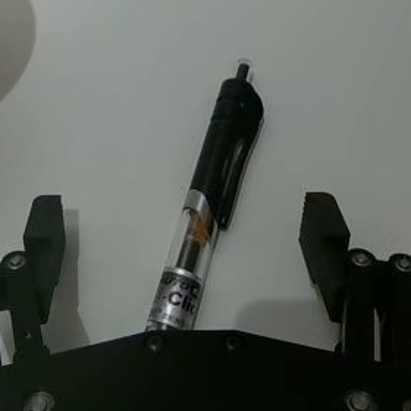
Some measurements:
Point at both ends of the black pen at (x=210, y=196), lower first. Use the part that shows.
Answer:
(x=167, y=336) and (x=250, y=64)
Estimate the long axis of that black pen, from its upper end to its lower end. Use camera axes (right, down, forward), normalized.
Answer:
[-0.28, 0.88, -0.38]
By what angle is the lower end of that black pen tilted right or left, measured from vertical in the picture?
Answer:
17° left
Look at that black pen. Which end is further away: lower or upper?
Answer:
upper
